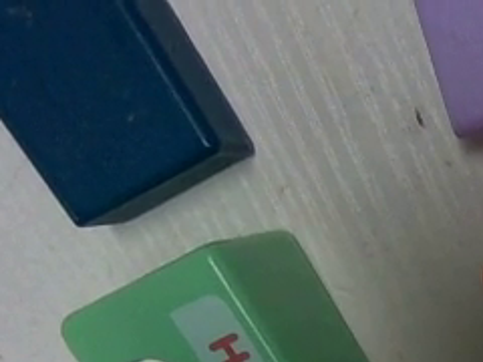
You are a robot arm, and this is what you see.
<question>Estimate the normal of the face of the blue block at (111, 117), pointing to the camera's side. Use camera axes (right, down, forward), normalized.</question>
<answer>x=-0.40, y=0.05, z=-0.92</answer>
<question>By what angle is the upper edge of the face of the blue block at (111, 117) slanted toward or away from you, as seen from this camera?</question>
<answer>toward me by 1 degree</answer>
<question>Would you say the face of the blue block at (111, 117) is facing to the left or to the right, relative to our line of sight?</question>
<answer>to the left</answer>
